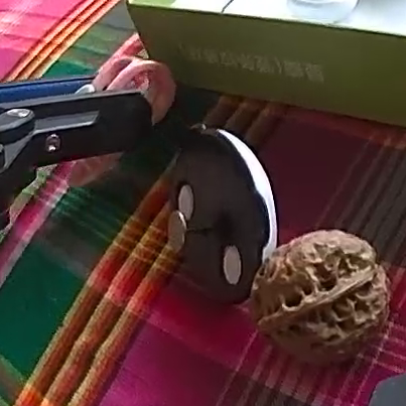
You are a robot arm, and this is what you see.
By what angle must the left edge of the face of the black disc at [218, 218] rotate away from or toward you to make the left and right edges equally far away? turn it toward me by 57°
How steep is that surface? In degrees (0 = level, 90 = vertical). 50°
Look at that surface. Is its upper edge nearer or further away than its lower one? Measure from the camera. nearer
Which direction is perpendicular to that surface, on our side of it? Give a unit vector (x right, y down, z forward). (-0.85, 0.08, -0.52)
